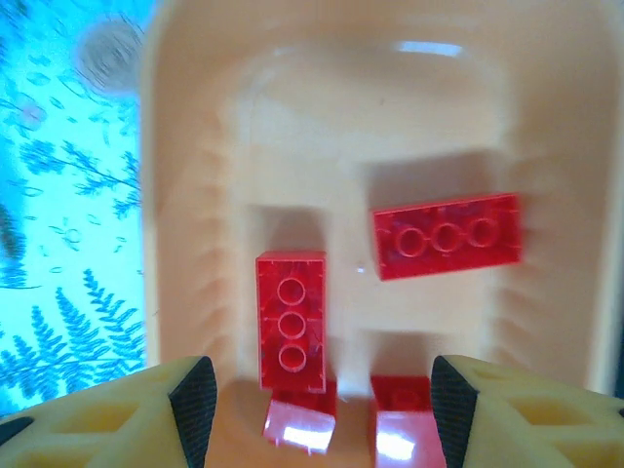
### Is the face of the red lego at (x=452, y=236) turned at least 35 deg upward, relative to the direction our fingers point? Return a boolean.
False

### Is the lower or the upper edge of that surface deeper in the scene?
Lower.

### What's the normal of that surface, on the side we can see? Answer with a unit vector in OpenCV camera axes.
(-0.05, 0.14, -0.99)

